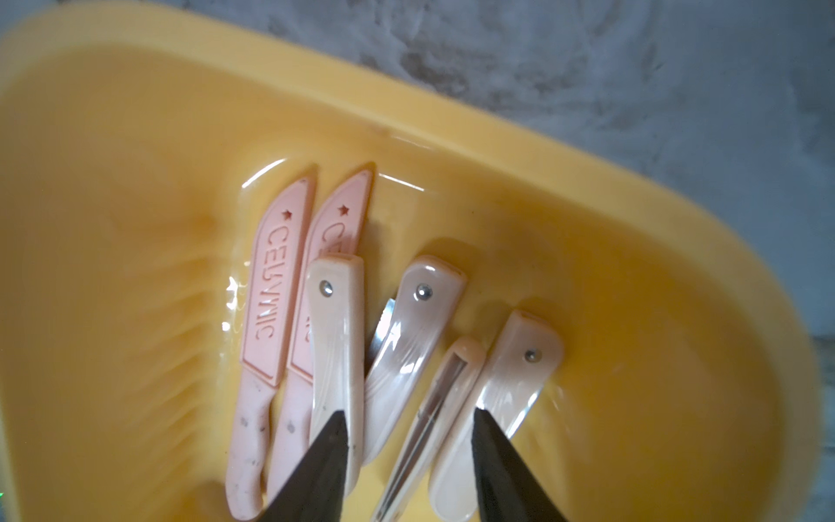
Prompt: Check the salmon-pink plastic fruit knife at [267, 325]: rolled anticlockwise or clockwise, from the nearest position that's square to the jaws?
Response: Clockwise.

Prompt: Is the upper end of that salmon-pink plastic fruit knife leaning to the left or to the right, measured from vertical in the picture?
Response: Right.

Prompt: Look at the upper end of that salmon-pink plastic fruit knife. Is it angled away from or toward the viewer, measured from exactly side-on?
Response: Toward.

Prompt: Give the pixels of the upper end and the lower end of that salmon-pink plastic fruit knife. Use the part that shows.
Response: [291, 171] and [237, 521]

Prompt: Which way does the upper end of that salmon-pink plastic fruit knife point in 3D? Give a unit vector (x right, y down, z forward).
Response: [0.29, -0.92, -0.28]

